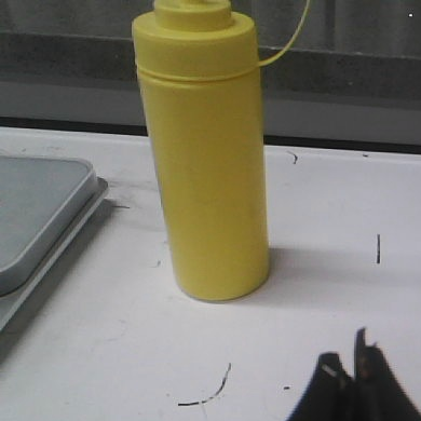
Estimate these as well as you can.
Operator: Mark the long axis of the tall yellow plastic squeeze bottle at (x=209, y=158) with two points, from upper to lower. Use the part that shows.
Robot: (x=188, y=0) and (x=228, y=299)
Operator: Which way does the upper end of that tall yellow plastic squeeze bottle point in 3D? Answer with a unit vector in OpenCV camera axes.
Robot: x=-0.11, y=-0.84, z=-0.54
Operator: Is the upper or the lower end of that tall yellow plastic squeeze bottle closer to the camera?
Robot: the upper end
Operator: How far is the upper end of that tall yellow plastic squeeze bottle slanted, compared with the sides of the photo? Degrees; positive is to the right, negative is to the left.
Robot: -8
